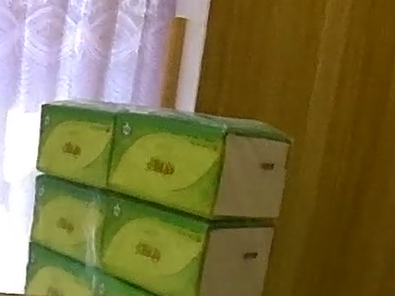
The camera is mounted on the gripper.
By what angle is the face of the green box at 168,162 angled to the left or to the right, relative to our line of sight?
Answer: 44° to the left
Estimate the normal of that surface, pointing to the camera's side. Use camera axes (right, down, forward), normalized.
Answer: x=-0.66, y=-0.09, z=-0.75
